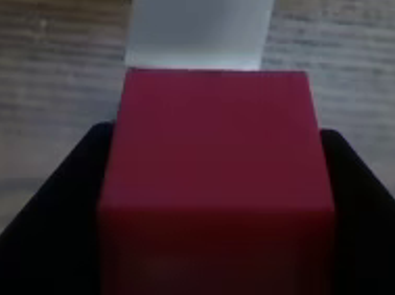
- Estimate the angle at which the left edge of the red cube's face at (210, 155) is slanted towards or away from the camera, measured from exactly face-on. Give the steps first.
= Normal (right, down, forward): x=0.05, y=-0.70, z=-0.71
Result: Towards by 5°
